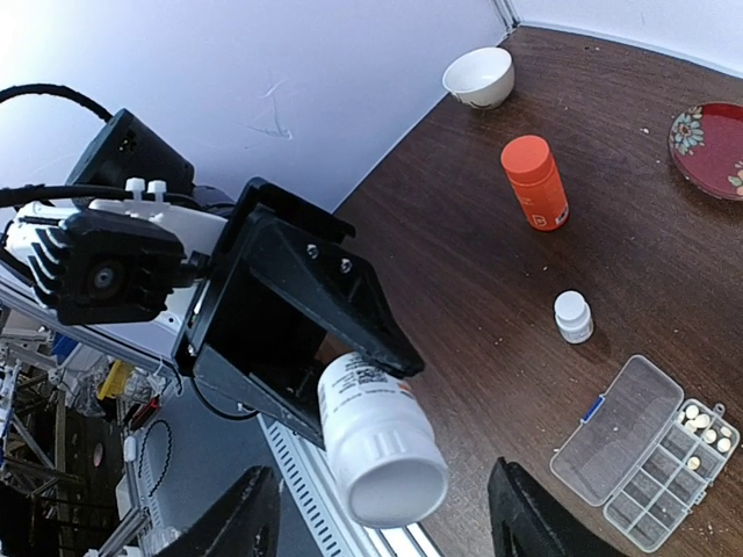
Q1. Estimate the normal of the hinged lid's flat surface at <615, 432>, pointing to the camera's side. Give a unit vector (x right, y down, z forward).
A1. x=-0.56, y=-0.45, z=-0.70

